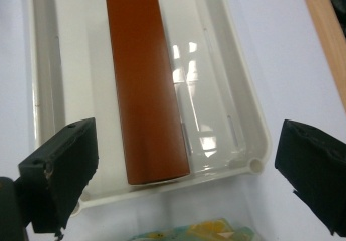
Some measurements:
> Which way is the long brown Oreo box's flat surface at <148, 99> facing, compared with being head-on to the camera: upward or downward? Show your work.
Normal (right, down, forward): [0.20, -0.24, -0.95]
Result: Upward.
